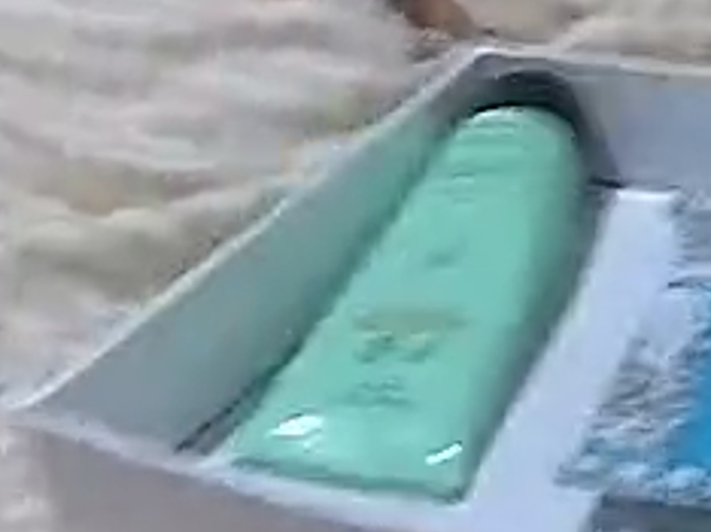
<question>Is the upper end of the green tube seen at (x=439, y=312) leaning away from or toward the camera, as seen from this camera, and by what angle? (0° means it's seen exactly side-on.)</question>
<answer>40° away from the camera</answer>
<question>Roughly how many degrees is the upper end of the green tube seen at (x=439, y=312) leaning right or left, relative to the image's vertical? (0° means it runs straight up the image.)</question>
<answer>31° right</answer>
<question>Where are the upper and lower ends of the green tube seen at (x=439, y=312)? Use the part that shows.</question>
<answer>(x=556, y=110) and (x=319, y=511)</answer>
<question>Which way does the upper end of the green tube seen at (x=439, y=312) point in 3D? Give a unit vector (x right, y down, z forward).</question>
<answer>(0.41, -0.66, 0.63)</answer>
